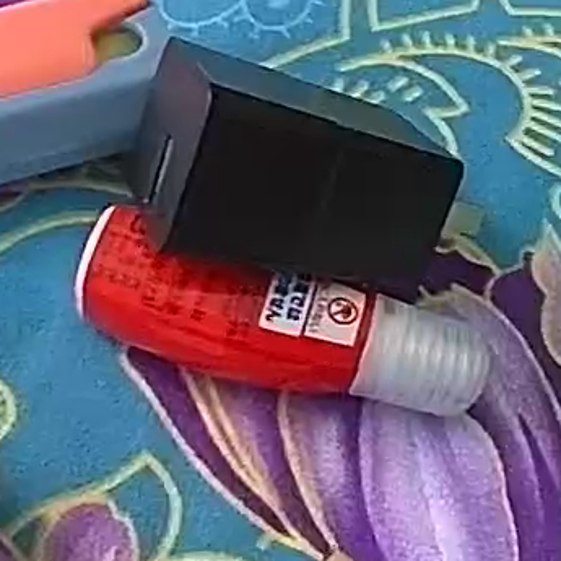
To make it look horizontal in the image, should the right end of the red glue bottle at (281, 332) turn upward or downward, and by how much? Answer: turn it up by 13 degrees
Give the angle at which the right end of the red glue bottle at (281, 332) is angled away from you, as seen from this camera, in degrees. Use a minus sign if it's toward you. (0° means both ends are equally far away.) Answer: 5
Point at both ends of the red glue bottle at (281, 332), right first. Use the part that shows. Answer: (491, 377) and (73, 278)
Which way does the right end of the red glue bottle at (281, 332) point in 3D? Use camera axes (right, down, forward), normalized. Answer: x=0.97, y=0.24, z=0.07
